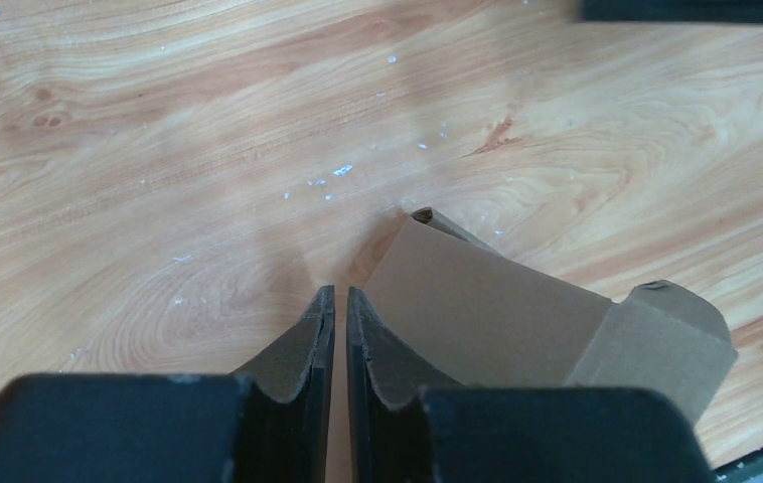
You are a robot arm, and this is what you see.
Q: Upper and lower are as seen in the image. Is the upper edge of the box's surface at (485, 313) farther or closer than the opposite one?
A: Farther
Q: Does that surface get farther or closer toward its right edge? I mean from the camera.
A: Closer
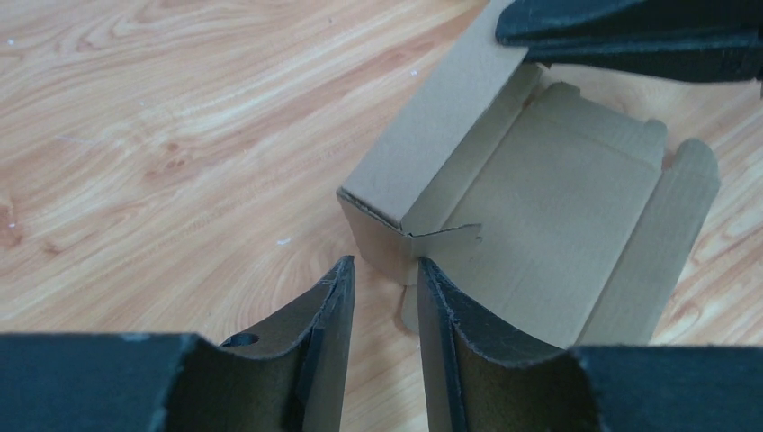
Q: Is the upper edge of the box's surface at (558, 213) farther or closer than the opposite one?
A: Farther
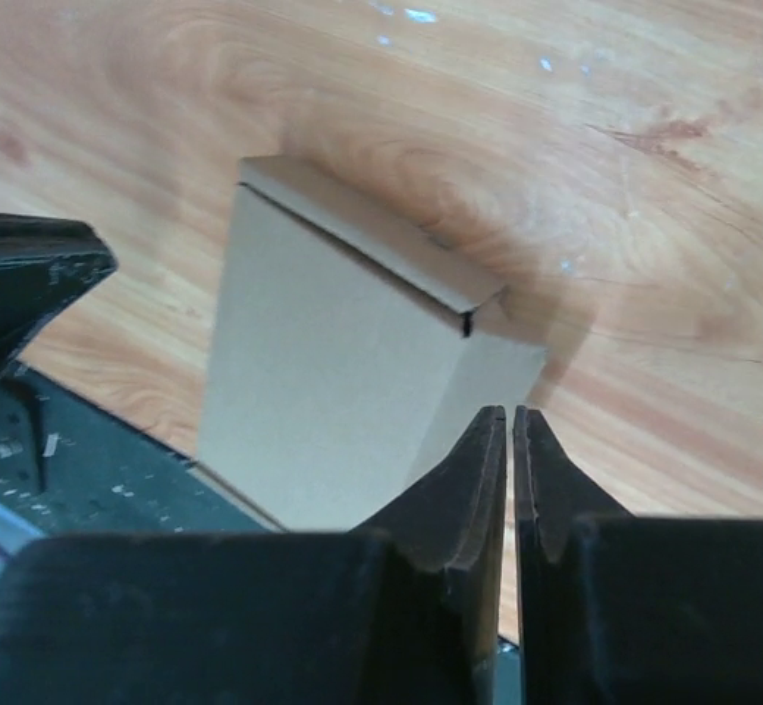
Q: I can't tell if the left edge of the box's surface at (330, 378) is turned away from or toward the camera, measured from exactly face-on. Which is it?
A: Away
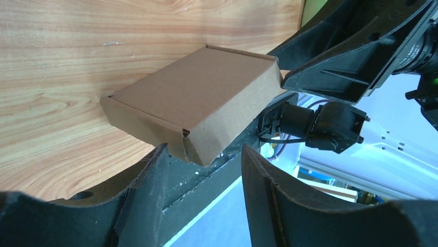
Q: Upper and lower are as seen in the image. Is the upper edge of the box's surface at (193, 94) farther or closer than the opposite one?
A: Farther
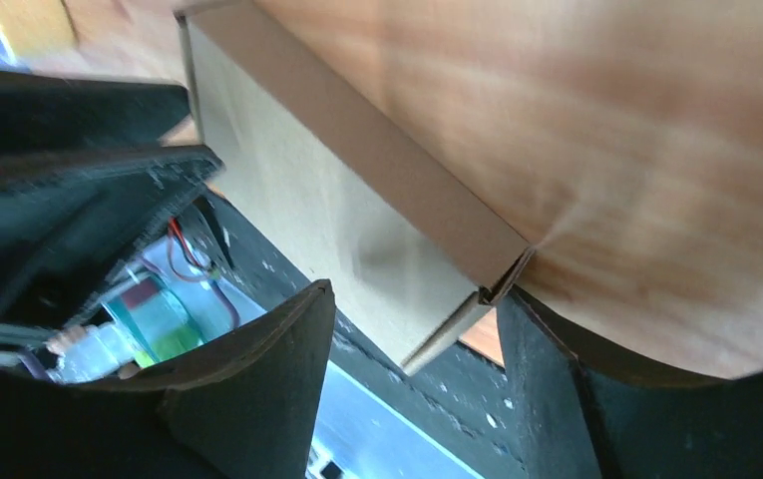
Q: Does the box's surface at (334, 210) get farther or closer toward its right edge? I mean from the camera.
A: Closer
